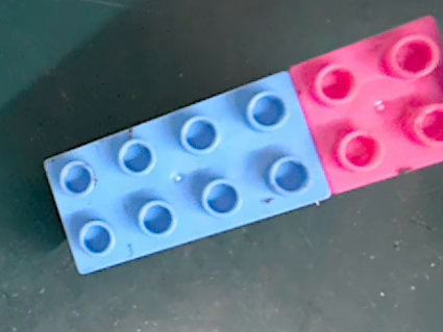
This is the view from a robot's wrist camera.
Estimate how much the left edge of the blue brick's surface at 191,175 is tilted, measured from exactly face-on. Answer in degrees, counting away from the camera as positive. -8
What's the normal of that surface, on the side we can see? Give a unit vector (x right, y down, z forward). (0.17, -0.02, -0.99)
